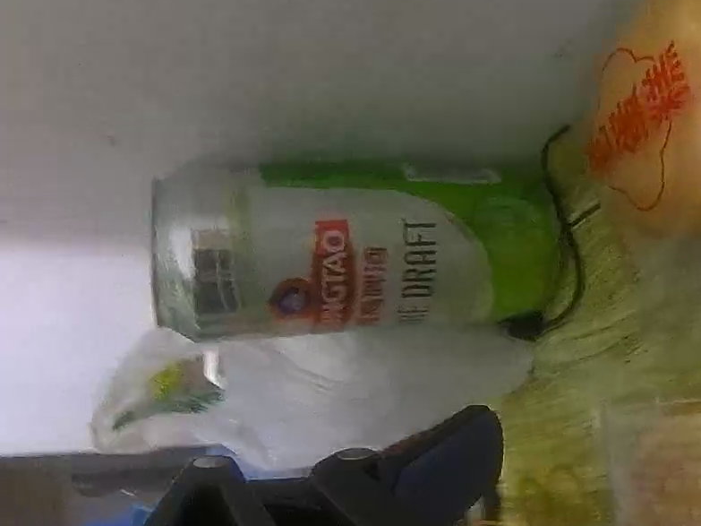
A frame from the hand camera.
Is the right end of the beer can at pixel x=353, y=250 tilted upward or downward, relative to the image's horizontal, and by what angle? 2° up
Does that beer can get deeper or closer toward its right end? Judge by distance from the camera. deeper
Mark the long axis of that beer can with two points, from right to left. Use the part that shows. x=559, y=244 and x=151, y=257
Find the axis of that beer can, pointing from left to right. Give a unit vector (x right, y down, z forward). (0.98, -0.04, 0.22)
